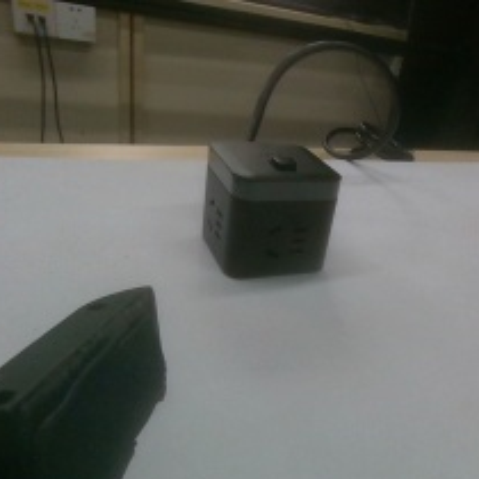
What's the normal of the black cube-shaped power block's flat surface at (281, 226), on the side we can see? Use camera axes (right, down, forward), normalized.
x=0.27, y=0.46, z=-0.84
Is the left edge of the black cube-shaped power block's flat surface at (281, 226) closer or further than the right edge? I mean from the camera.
closer
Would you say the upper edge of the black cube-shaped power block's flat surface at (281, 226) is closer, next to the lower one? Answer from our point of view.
yes
